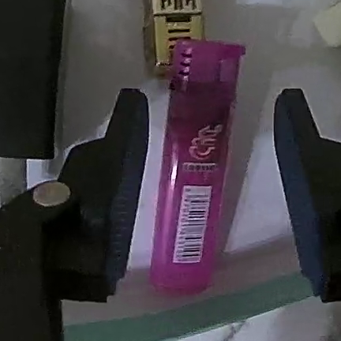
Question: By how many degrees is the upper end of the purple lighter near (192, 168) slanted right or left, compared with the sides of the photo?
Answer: 6° right.

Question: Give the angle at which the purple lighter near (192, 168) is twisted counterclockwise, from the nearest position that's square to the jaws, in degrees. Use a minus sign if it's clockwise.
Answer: -6

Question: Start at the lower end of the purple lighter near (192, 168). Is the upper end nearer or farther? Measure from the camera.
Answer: Nearer.

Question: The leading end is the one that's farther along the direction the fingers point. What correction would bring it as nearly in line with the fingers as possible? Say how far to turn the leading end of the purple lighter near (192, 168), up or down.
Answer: Turn it 75° down.

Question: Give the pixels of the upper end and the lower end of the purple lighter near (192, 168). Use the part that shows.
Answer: (206, 39) and (178, 295)

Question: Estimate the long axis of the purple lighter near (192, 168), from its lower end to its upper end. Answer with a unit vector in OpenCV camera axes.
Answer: x=0.09, y=-0.92, z=-0.38

